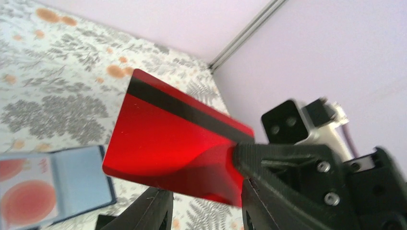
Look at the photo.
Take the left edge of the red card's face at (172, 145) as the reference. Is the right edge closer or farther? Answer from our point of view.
farther
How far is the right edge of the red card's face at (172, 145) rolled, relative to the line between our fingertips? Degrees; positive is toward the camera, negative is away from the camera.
-40
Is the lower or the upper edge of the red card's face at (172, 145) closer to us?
the lower edge
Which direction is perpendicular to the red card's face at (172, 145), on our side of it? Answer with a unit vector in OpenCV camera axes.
(0.61, -0.38, -0.69)
